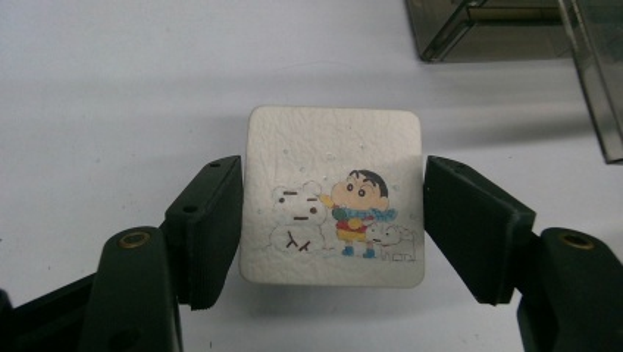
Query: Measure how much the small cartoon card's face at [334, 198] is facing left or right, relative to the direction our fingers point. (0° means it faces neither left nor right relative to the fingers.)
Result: Right by 1 degree.
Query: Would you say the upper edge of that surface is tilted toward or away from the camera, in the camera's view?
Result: Away.
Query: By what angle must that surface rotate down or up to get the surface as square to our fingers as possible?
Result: Turn it down by 30 degrees.
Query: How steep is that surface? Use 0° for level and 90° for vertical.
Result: 8 degrees.
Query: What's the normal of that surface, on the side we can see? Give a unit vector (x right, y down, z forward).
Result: x=0.01, y=-0.22, z=-0.97
